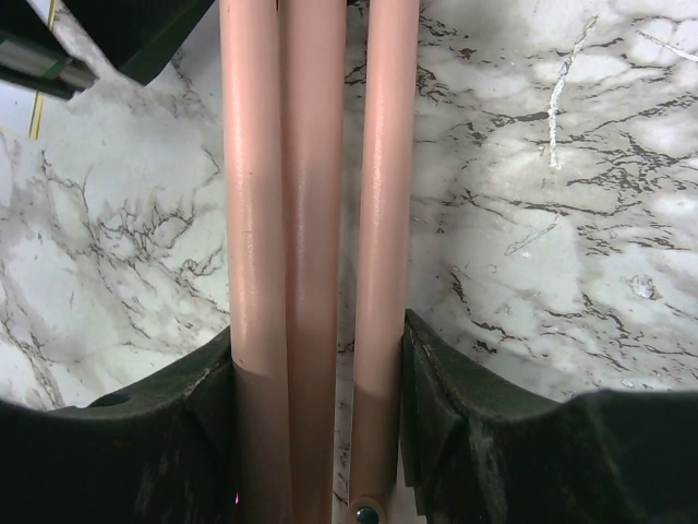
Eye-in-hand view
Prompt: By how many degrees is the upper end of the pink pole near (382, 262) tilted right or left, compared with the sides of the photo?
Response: 3° right.

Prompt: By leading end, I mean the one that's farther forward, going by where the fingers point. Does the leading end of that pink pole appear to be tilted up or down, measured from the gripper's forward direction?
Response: Up.

